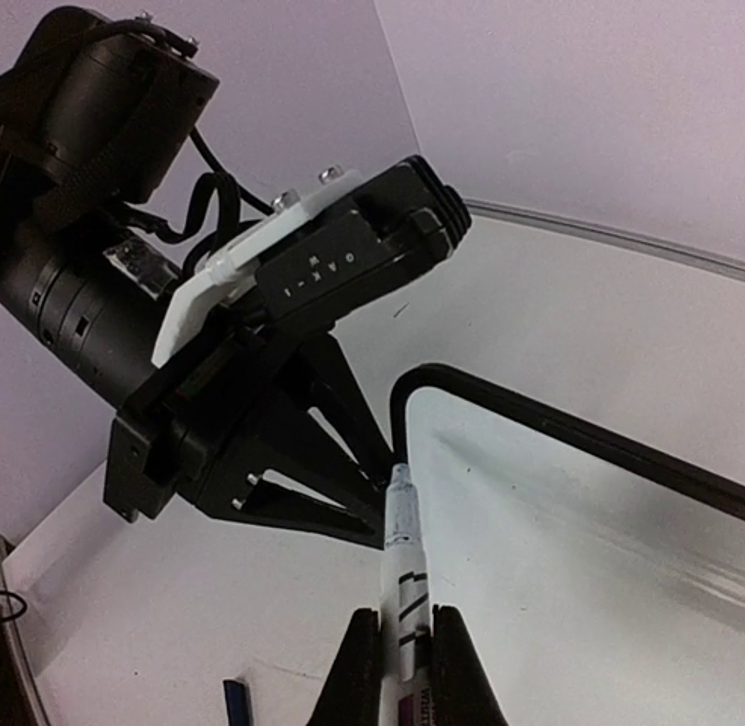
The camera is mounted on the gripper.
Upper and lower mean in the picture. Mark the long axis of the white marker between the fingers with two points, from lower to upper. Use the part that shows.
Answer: (406,725) and (404,465)
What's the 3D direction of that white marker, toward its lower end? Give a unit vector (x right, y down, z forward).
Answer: x=-0.05, y=0.43, z=-0.90
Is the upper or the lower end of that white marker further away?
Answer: Upper
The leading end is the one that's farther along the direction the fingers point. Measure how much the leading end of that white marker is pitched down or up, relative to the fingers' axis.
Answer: 1° down
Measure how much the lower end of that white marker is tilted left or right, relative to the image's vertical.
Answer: 1° right
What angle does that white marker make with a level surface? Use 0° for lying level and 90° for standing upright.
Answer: 17°
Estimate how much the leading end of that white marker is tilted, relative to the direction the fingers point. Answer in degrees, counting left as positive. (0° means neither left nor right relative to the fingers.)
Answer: 1
